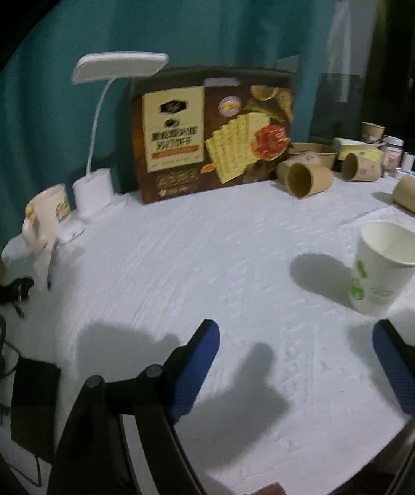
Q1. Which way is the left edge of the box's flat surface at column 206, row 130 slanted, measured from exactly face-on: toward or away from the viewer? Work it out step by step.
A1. Normal (right, down, forward): x=0.26, y=0.53, z=-0.81
Result: Toward.

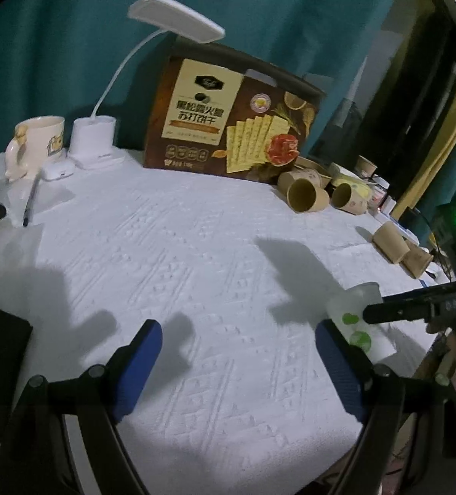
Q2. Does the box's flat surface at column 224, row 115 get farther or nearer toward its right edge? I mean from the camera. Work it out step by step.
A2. Normal (right, down, forward): x=0.33, y=0.67, z=-0.67
Result: Farther.

